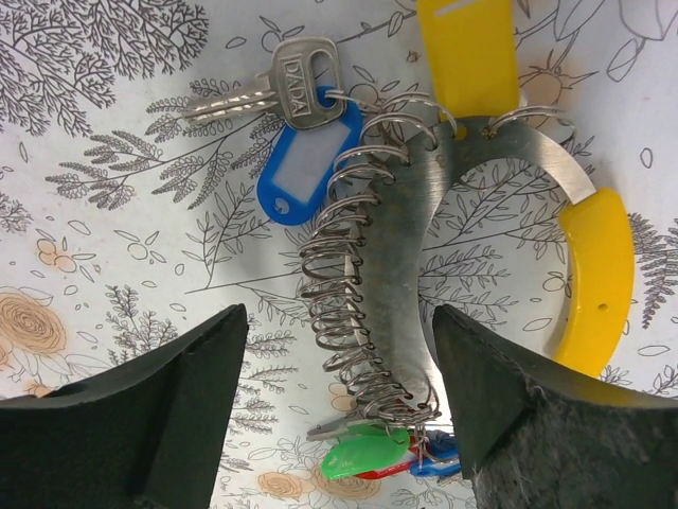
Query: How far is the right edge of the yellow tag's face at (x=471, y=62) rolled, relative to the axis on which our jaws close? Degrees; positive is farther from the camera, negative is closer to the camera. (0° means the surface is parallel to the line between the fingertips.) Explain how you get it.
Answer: Normal (right, down, forward): [-0.04, 0.49, -0.87]
Line between the fingertips: [1.00, 0.00, -0.02]
Result: -2
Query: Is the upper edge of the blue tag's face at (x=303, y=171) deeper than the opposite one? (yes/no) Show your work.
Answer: Normal (right, down, forward): [-0.18, 0.45, -0.87]
Result: No.
